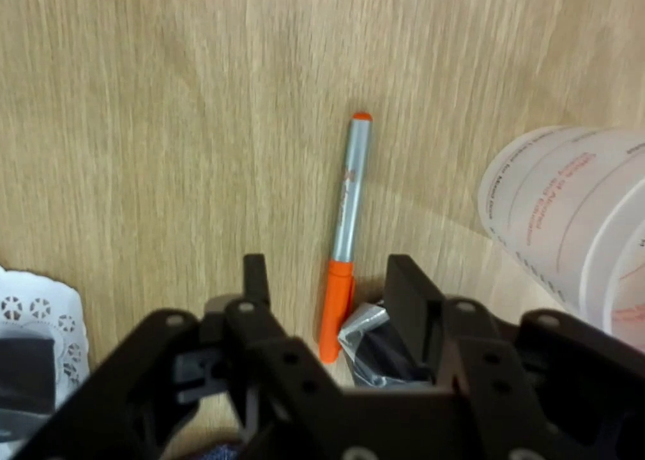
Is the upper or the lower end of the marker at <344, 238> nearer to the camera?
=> Upper.
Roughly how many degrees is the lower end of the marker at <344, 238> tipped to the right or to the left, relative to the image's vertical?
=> Left by 8°.
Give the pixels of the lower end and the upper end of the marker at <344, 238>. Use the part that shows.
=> <327, 363> and <361, 112>
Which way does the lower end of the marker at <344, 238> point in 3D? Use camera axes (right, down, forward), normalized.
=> [-0.11, 0.95, 0.30]
